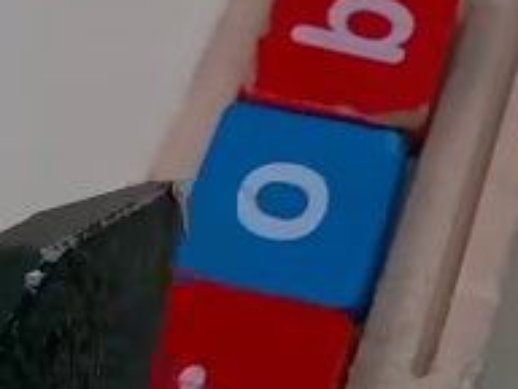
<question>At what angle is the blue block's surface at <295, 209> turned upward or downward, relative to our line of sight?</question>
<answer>Up by 25°.</answer>
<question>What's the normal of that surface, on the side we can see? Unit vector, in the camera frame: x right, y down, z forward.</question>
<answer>[-0.13, -0.44, -0.89]</answer>
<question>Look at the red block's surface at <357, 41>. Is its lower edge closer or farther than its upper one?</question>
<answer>Closer.</answer>
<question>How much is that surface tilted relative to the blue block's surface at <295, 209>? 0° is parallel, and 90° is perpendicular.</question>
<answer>1°.</answer>
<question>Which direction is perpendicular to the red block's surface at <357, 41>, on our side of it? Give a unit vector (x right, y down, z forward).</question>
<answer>[-0.12, -0.42, -0.90]</answer>
